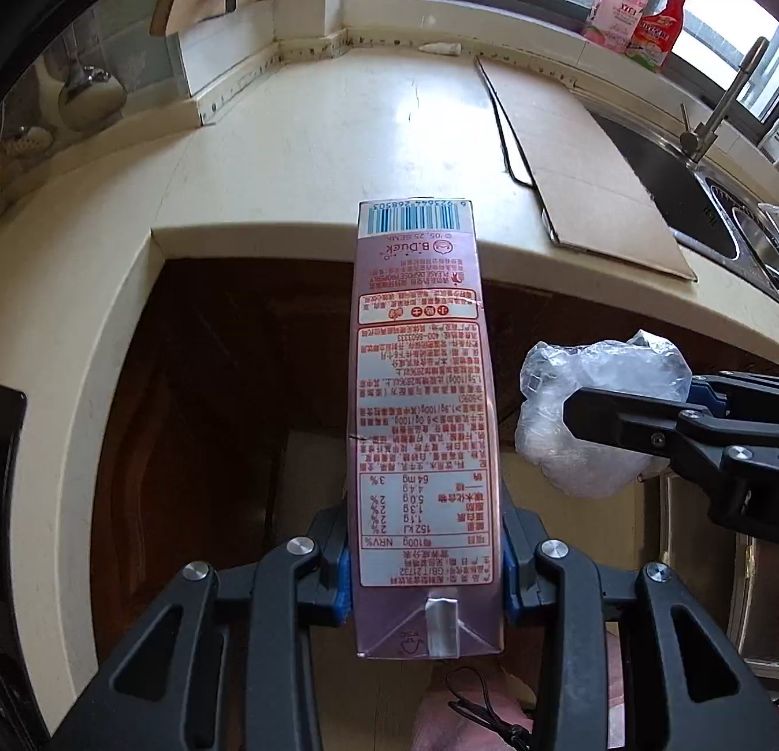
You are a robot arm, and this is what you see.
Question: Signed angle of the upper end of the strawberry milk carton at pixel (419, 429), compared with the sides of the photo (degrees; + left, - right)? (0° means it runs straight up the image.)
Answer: 1

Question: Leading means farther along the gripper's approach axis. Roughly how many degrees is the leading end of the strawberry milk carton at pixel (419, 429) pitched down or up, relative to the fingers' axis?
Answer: Up by 60°

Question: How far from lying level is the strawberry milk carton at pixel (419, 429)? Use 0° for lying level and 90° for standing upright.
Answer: 6°

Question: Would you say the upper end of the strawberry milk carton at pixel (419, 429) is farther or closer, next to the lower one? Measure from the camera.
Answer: Farther

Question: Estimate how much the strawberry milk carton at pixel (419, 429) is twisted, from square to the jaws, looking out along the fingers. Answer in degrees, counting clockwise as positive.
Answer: -1

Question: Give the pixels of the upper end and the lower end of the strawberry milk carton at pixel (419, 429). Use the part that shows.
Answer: (416, 198) and (423, 659)

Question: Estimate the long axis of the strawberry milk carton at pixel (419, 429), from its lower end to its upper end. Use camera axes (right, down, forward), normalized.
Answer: x=0.01, y=-0.95, z=0.30

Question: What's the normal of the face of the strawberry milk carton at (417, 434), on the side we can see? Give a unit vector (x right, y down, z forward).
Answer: x=-0.12, y=-0.30, z=-0.95

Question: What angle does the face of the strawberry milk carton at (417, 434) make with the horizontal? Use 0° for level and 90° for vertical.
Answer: 11°

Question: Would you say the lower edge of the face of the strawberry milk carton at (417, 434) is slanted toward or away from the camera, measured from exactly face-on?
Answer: Toward the camera

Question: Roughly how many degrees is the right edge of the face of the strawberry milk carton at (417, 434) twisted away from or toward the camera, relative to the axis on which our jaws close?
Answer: Toward the camera by 3°

